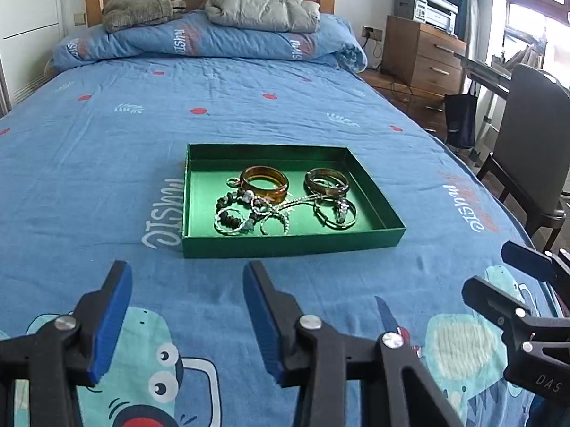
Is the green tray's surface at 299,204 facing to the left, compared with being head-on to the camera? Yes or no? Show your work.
Normal (right, down, forward): [0.18, -0.74, -0.65]
Result: no
